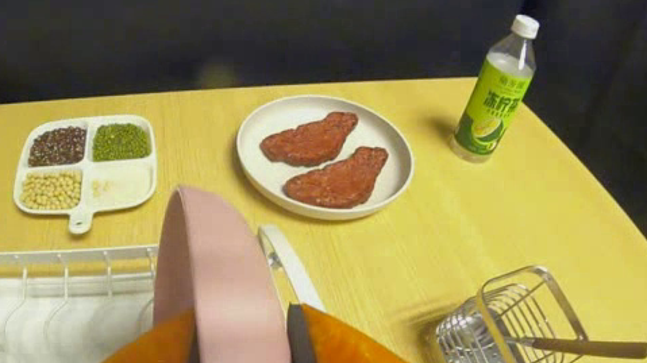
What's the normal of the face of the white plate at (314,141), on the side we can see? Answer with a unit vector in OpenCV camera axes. x=0.18, y=-0.66, z=-0.73
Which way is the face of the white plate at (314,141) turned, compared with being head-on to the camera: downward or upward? Upward
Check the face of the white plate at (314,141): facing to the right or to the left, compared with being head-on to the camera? To the right
